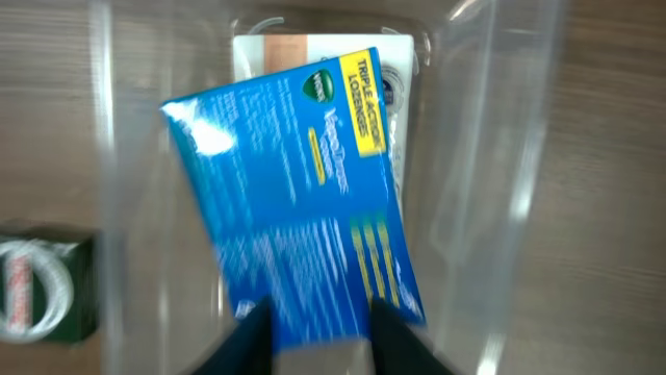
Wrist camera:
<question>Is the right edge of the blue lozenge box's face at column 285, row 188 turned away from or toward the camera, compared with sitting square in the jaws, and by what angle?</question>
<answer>Toward by 6°</answer>
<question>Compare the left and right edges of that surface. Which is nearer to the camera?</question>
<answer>Right</answer>
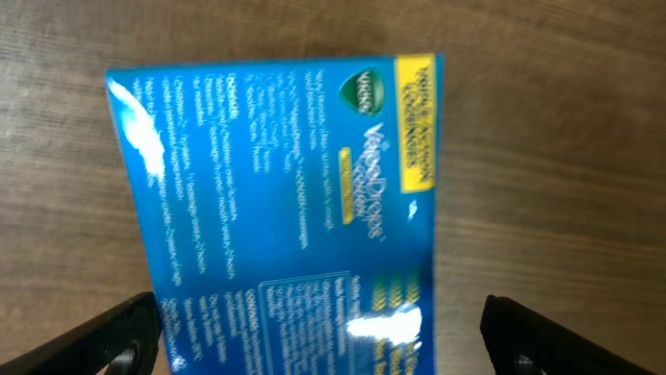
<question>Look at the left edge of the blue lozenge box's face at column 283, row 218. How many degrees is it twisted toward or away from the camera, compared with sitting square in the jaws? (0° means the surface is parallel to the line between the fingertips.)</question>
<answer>Toward by 11°</answer>
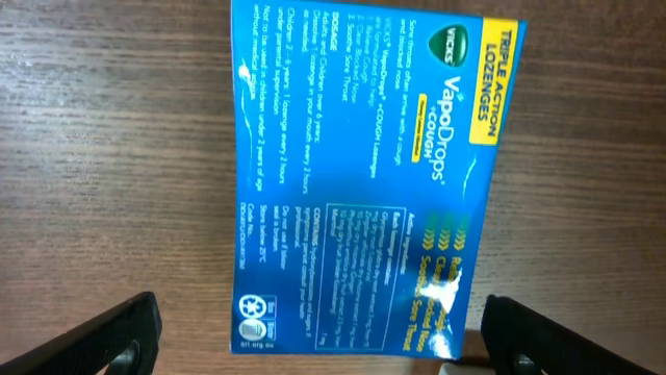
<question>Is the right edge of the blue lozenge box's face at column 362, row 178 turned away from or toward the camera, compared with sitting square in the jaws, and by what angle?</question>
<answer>Away by 3°</answer>
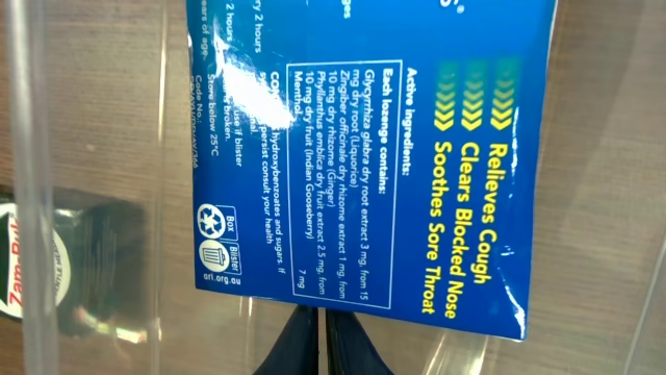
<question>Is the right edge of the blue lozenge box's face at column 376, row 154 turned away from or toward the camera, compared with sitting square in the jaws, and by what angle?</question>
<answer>Toward by 11°</answer>
